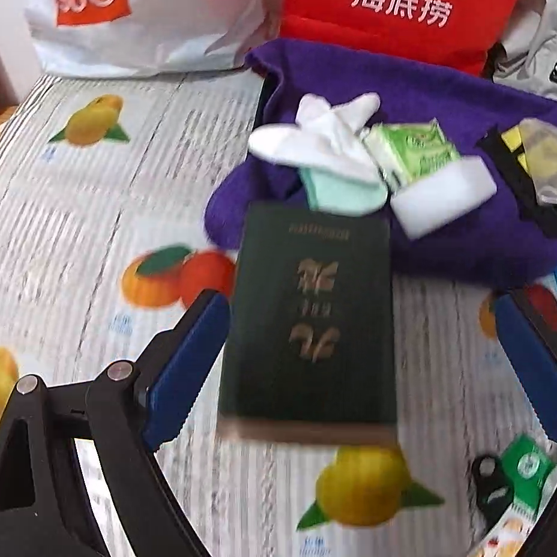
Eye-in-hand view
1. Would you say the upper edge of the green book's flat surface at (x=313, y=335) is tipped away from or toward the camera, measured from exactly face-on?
Away.
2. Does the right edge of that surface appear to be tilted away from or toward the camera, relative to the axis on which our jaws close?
Away.
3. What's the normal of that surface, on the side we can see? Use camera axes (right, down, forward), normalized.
[0.04, -0.38, -0.92]
